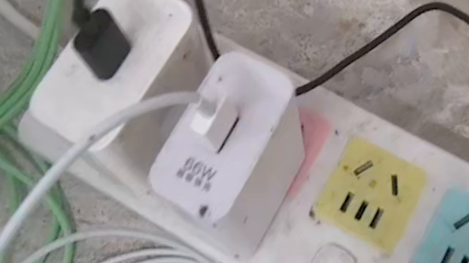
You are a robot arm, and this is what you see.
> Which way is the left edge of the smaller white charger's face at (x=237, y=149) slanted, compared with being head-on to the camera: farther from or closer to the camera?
Farther.
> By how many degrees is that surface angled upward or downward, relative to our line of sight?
21 deg up.
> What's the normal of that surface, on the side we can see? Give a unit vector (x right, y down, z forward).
[-0.17, -0.38, -0.91]
